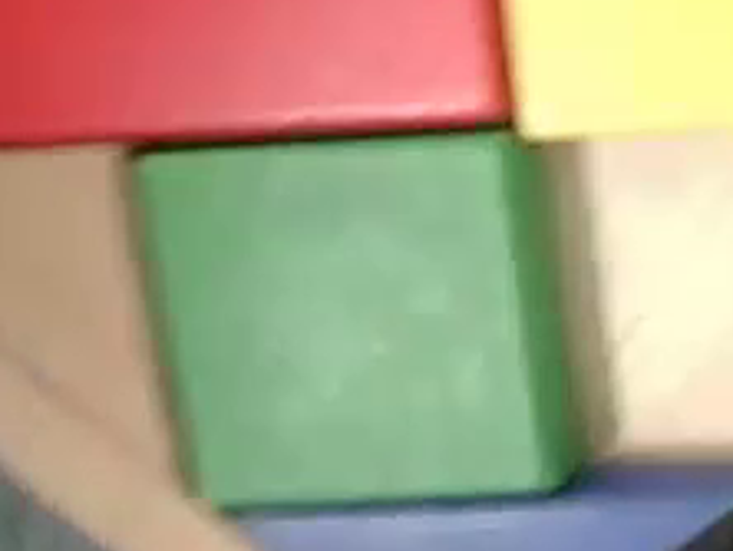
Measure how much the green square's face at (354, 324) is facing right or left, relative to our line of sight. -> Left by 27°.
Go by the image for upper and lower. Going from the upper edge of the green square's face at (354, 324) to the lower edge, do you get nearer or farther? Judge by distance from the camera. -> Farther.
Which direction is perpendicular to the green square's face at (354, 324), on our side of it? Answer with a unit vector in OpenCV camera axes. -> [-0.43, 0.24, -0.87]
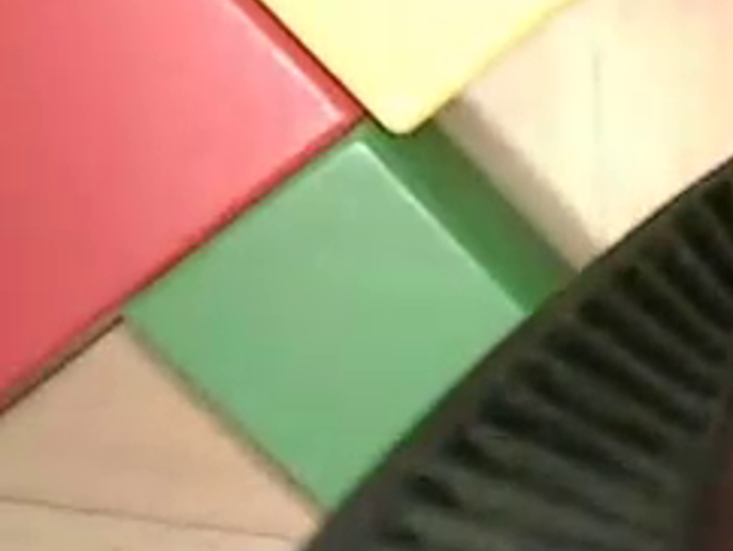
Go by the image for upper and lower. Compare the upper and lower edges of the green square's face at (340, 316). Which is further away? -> Lower.
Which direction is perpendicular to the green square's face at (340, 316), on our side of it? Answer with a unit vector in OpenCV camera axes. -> [-0.35, 0.52, -0.78]
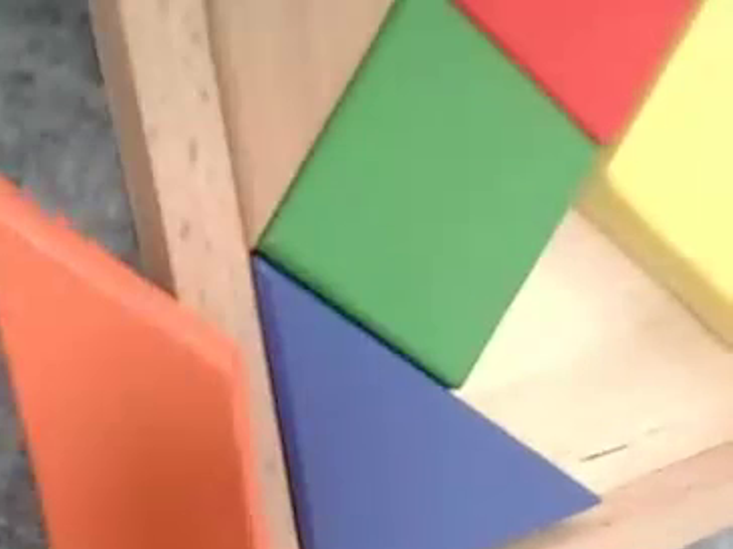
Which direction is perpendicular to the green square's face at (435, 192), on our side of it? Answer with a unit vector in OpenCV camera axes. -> [0.59, 0.06, -0.80]
